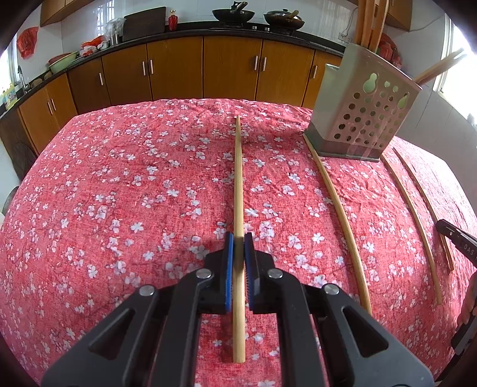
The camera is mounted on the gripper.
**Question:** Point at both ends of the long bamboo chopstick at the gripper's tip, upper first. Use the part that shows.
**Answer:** (238,115) and (238,363)

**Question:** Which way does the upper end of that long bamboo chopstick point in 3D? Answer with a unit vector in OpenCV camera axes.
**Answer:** (0.00, -0.78, 0.62)

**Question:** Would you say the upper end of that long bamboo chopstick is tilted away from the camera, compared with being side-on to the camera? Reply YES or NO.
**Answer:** YES

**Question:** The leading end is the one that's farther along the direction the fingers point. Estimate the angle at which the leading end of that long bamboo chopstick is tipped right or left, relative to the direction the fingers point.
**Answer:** 0 deg

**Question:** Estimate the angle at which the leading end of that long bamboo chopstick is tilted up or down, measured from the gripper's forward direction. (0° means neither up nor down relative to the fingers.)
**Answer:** Up by 37 deg

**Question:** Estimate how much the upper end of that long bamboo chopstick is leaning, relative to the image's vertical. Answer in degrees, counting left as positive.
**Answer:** 0

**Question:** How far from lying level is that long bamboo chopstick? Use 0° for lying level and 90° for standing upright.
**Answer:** 0 deg

